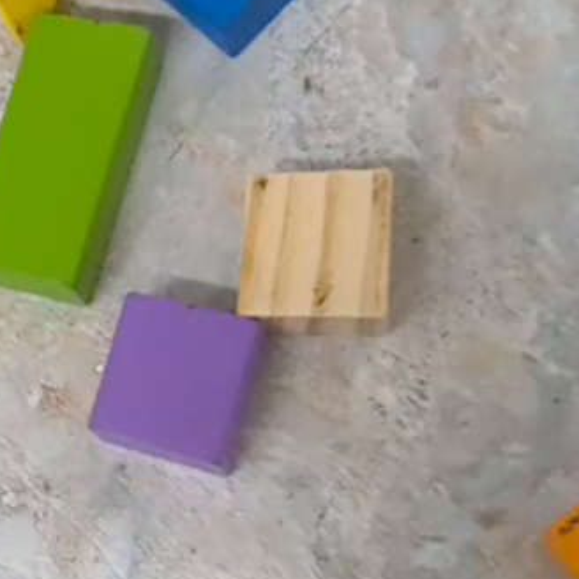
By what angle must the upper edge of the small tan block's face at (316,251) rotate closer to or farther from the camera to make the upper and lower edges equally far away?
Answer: turn it 19° closer to the camera
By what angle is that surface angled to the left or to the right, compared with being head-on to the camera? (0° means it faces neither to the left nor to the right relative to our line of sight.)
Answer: 4° to the left
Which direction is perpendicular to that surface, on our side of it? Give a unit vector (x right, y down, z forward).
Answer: (-0.09, -0.29, -0.95)
